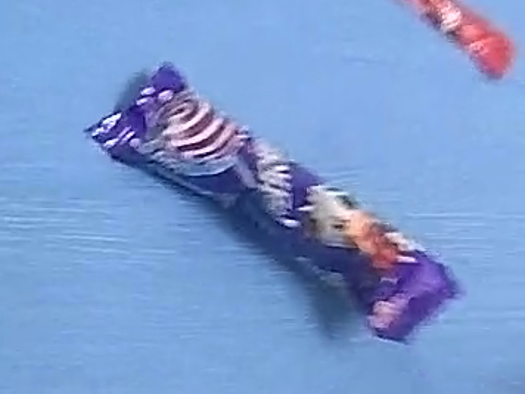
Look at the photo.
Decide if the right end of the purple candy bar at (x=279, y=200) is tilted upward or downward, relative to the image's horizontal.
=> Downward.
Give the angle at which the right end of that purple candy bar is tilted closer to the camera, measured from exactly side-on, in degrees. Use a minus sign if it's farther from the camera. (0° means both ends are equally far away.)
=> 4
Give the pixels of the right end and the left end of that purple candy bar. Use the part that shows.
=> (x=441, y=321) and (x=110, y=88)
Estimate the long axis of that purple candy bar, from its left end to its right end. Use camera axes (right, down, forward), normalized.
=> x=0.83, y=0.55, z=-0.08
